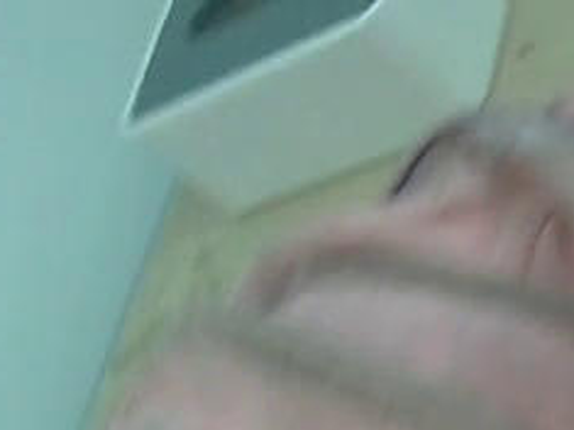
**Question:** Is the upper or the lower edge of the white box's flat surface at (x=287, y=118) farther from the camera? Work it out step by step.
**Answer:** Normal (right, down, forward): (-0.28, 0.77, -0.57)
Result: The lower edge.

